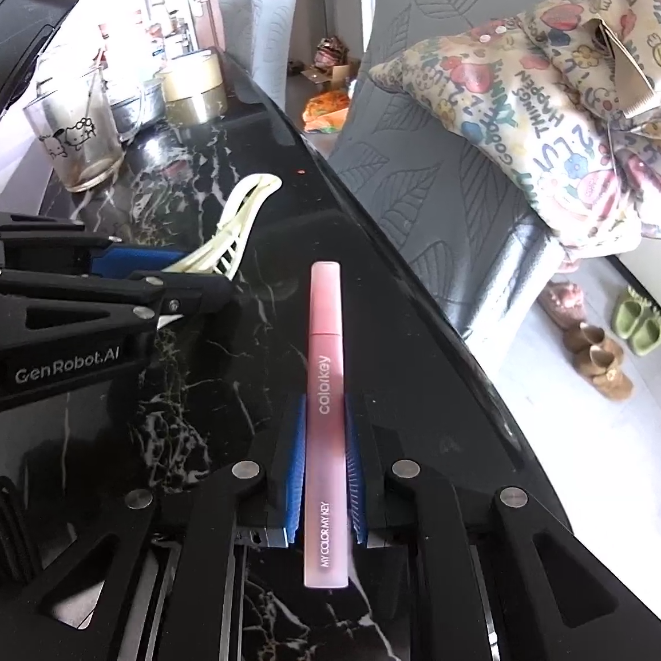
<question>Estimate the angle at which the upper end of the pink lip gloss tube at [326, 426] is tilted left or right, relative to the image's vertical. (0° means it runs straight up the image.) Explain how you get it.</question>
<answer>Ends: upper [325, 262]; lower [326, 588]
Result: 0°.</answer>
